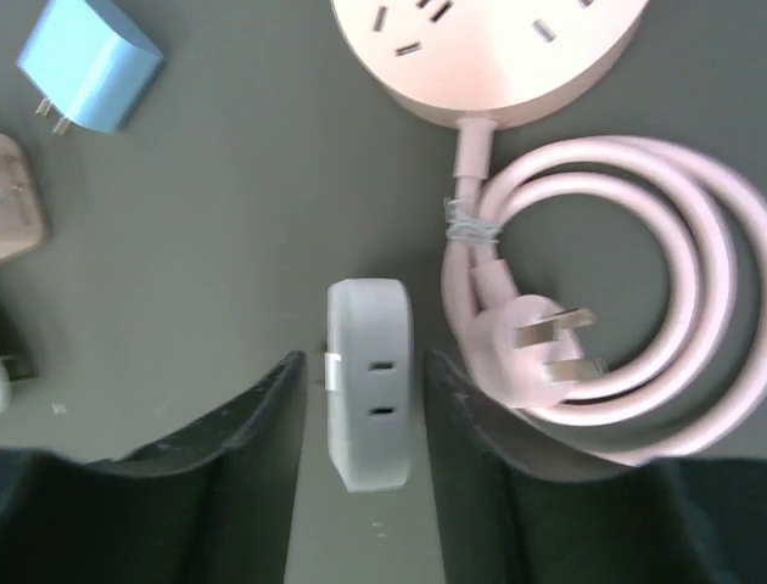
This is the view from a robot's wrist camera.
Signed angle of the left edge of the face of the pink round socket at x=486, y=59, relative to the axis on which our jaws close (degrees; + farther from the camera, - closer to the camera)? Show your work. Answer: Normal (right, down, forward): [-0.28, 0.15, -0.95]
Line between the fingertips: [1.00, 0.01, 0.03]
Result: 18
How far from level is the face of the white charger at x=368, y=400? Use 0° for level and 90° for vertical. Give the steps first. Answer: Normal (right, down, forward): [0.25, 0.10, -0.96]
Up: [-0.29, 0.10, -0.95]
Result: 31°
